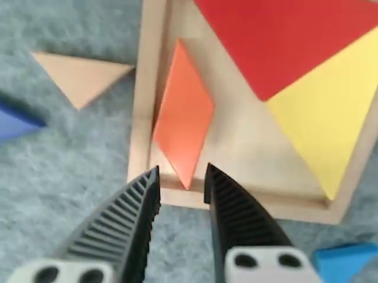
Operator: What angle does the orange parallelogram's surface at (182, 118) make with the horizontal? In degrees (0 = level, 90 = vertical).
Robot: 9°
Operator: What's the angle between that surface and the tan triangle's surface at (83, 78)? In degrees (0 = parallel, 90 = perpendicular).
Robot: 7°
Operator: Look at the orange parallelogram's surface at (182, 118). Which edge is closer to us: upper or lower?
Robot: Upper
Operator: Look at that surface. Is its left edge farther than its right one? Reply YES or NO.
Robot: YES
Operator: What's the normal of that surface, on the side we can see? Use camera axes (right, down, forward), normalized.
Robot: x=-0.13, y=0.24, z=-0.96
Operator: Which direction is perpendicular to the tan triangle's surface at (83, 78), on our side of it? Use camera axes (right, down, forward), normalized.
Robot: x=-0.02, y=0.28, z=-0.96
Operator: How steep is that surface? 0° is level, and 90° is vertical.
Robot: 3°
